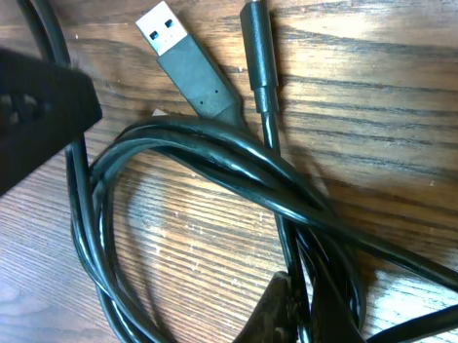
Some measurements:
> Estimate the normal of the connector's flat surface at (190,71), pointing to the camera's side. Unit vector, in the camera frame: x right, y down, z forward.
(-0.28, 0.19, -0.94)
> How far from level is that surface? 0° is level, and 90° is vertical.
22 degrees
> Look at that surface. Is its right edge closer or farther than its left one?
closer
